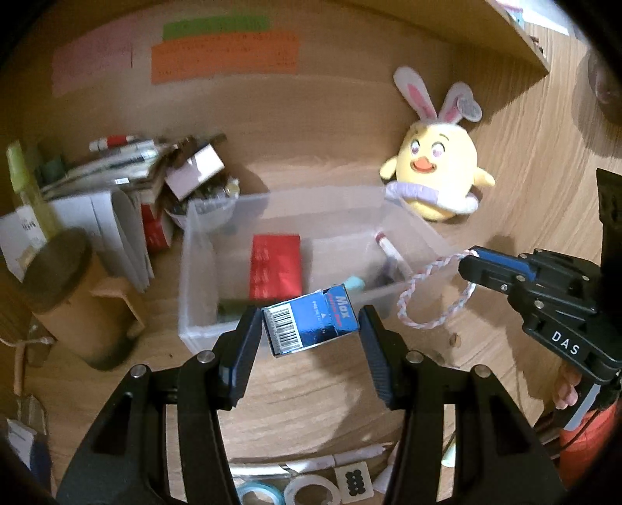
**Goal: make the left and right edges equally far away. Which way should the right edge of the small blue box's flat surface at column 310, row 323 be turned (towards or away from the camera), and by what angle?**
Turn it away from the camera by 5 degrees.

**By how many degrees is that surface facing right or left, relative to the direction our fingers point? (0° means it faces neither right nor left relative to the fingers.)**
Left by 7 degrees.

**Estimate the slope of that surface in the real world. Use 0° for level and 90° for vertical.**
26 degrees.

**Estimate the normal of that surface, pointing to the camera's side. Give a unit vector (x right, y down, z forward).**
[-0.08, -0.38, -0.92]

